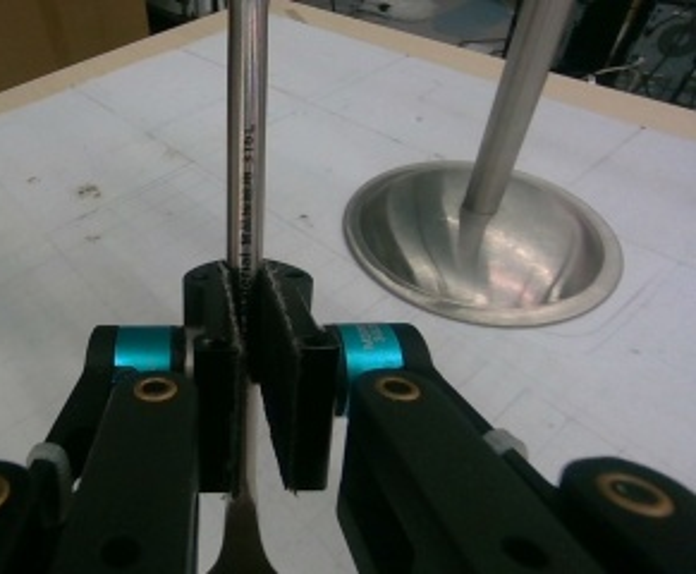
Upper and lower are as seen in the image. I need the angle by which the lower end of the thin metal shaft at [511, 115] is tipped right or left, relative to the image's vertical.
left by 18°
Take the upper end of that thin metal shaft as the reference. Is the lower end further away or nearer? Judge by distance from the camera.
further away
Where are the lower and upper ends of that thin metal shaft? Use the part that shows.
[479, 214] and [550, 0]
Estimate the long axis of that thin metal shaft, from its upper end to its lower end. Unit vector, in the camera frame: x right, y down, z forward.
(-0.09, 0.71, 0.70)
